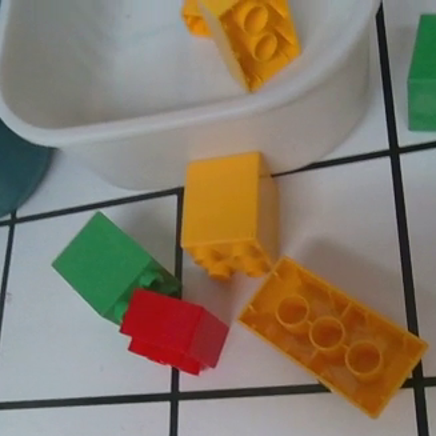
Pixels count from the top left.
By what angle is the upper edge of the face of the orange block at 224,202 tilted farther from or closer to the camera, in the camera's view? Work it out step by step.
Normal (right, down, forward): (-0.34, -0.43, -0.83)
Result: farther from the camera by 29 deg
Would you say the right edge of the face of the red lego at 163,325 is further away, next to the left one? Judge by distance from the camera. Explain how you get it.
Normal (right, down, forward): (-0.34, -0.43, -0.84)
Result: no
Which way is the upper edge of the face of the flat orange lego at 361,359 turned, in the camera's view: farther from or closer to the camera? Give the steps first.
Normal (right, down, forward): (-0.34, -0.50, -0.80)
Result: farther from the camera
